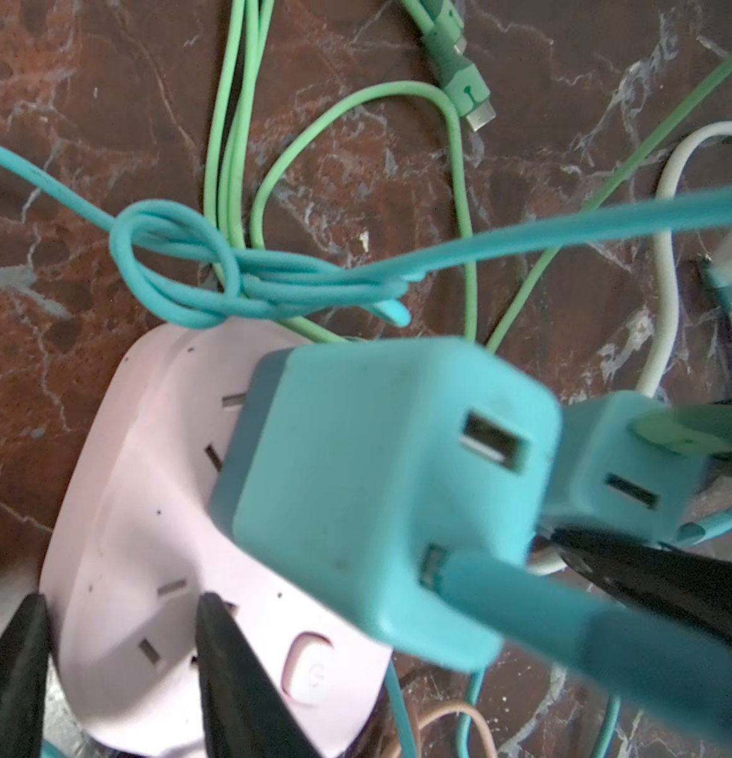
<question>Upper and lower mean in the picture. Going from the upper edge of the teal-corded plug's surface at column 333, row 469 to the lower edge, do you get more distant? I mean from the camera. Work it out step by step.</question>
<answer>Normal (right, down, forward): x=-0.62, y=-0.37, z=-0.69
Result: No</answer>
